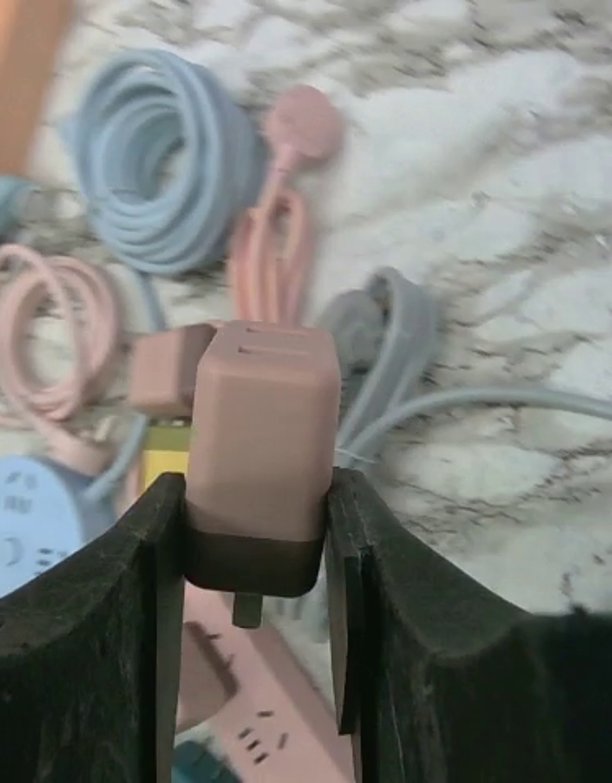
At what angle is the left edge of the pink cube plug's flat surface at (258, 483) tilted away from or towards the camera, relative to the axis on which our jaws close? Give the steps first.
Normal (right, down, forward): x=0.05, y=0.25, z=-0.97
Line between the fingertips: x=1.00, y=-0.01, z=0.03
Result: towards by 1°
